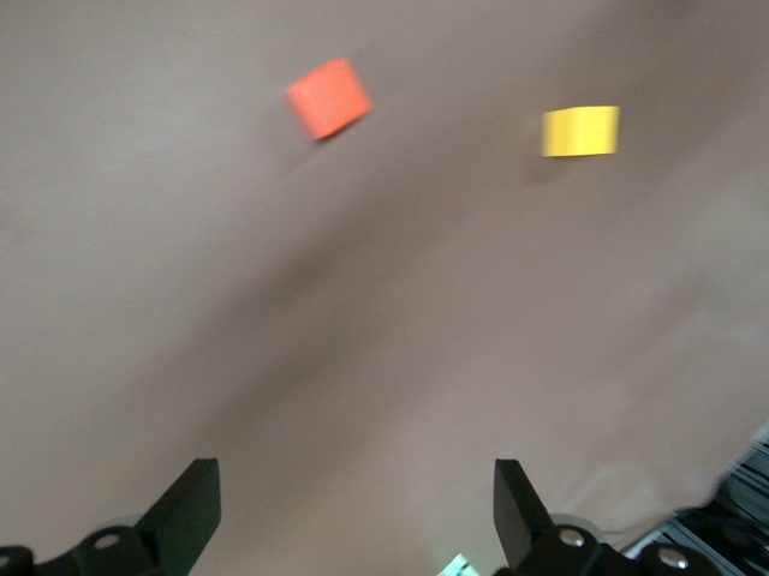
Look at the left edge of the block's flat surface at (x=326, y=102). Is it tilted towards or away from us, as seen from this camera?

towards

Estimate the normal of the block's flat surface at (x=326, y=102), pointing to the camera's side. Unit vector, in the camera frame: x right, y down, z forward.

x=0.26, y=0.28, z=-0.92

